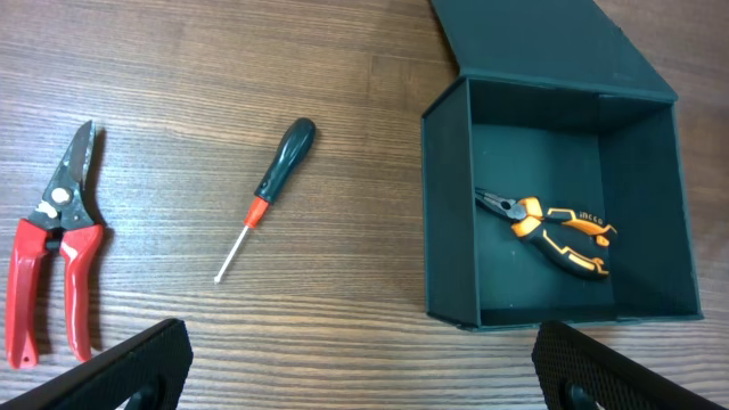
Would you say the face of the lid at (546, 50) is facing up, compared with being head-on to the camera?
yes

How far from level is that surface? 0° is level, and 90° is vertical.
26°

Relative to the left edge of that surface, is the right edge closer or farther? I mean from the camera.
farther

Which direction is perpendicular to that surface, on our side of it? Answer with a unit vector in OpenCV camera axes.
[0.20, -0.56, -0.80]

